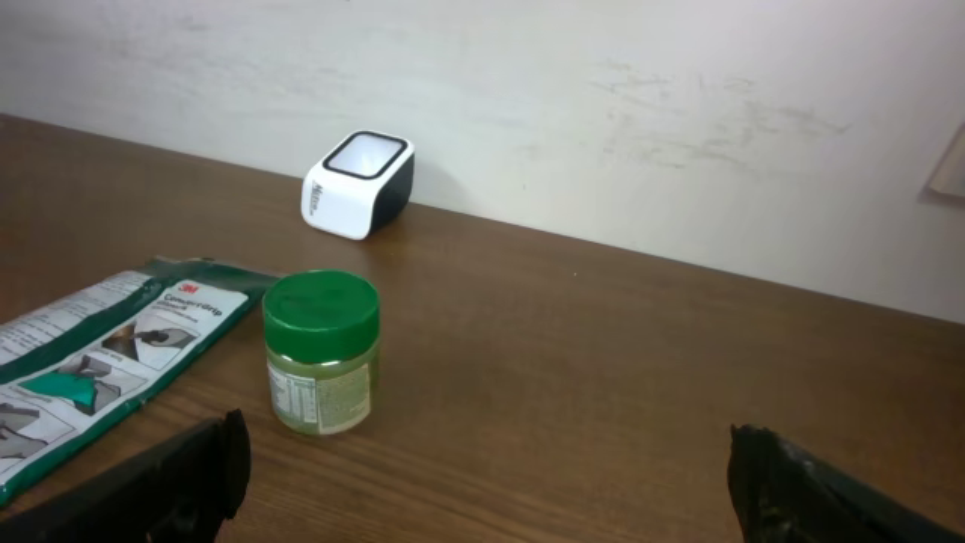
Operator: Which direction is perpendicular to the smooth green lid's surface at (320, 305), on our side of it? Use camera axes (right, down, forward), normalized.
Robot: x=0.14, y=-0.84, z=-0.53
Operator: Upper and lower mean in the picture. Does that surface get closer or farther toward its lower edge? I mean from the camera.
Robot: closer
